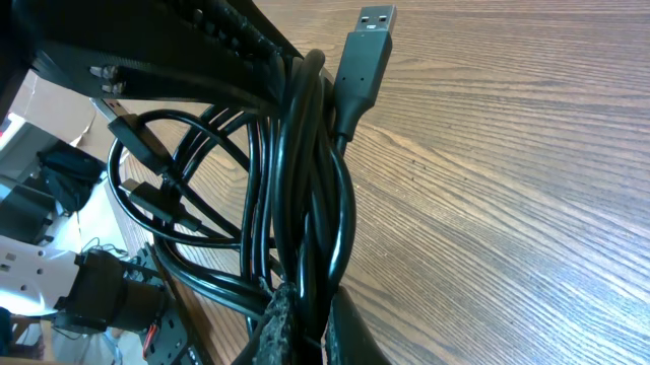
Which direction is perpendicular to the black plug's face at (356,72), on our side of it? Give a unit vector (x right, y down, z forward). (-0.37, -0.27, -0.89)
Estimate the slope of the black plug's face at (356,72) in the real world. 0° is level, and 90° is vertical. 17°
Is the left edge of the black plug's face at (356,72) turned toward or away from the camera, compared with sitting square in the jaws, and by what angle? 22° away
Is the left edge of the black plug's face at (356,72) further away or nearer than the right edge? further away
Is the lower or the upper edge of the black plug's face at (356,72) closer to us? lower
